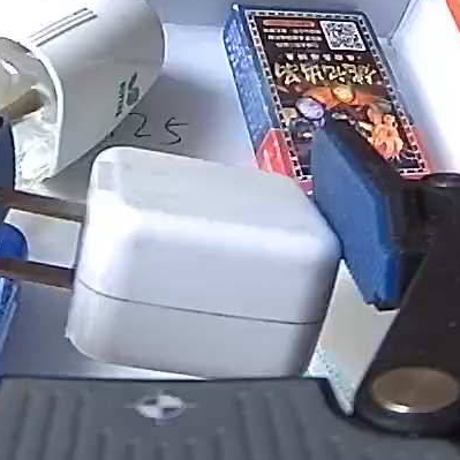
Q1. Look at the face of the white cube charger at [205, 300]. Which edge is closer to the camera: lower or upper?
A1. Upper

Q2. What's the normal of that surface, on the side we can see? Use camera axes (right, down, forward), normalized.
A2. x=0.01, y=0.42, z=-0.91

